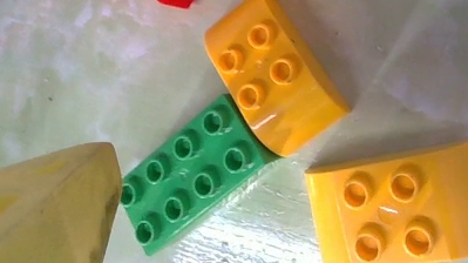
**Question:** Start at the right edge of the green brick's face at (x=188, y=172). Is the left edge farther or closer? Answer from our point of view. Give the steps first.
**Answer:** Normal (right, down, forward): (-0.46, 0.10, -0.88)
Result: Farther.

